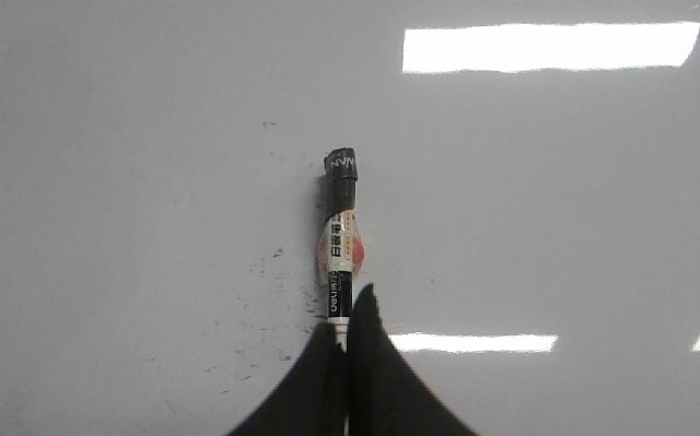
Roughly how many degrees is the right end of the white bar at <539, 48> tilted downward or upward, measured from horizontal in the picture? up by 1 degree
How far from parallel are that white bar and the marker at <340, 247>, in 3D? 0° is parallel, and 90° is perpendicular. 89 degrees
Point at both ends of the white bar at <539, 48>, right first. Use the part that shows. <697, 46> and <403, 51>
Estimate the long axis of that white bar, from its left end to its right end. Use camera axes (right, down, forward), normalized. (1.00, -0.02, 0.02)
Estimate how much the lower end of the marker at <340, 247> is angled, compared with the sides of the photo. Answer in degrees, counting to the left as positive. 0
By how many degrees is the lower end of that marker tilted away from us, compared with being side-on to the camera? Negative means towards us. -5
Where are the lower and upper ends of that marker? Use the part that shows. <340, 348> and <341, 148>
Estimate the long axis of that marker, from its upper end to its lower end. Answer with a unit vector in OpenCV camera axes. (0.00, 0.99, -0.14)
